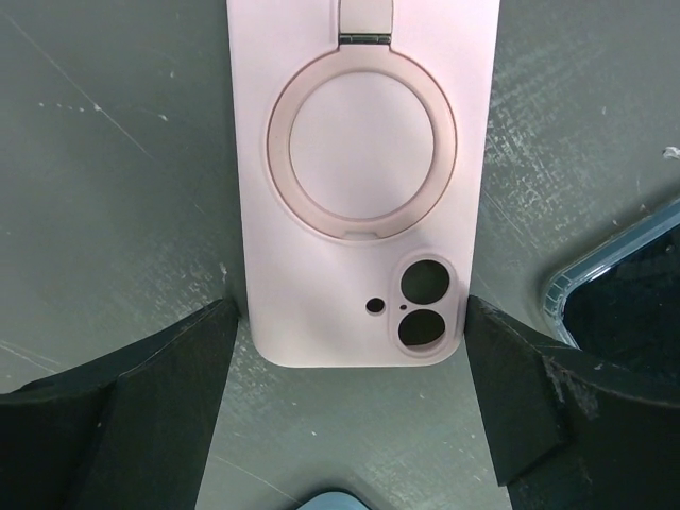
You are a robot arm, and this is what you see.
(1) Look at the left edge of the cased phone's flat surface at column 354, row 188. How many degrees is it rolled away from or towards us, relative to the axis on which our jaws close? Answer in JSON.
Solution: {"direction": "towards", "degrees": 3}
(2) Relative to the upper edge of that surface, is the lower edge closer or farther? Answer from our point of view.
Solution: Farther
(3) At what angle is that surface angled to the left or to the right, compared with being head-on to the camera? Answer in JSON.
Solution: {"direction": "right", "degrees": 3}
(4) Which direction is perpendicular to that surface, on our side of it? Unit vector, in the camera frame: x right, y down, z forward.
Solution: [0.02, 0.32, -0.95]
